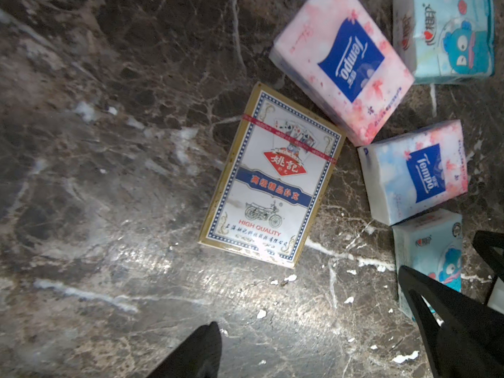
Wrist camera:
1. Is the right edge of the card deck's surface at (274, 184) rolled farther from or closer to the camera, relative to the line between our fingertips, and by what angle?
21° farther
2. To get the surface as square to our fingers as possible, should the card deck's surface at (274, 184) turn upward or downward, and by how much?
turn it 15° down
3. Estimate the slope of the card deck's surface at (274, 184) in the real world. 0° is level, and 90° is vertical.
1°
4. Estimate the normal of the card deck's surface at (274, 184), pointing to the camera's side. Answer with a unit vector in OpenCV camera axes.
x=0.05, y=0.14, z=-0.99
